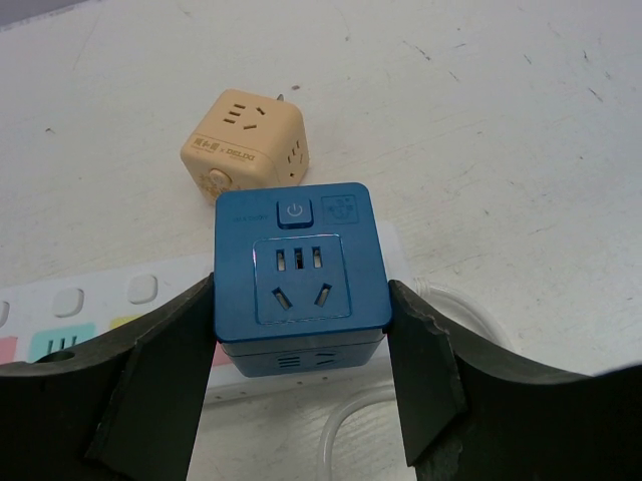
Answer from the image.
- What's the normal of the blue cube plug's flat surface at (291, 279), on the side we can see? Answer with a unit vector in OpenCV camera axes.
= x=0.05, y=-0.47, z=-0.88
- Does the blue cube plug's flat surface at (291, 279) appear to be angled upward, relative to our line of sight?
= Yep.
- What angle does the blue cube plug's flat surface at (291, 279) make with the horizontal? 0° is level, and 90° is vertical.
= 7 deg.
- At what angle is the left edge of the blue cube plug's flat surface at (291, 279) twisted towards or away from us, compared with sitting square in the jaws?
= 3 deg towards.
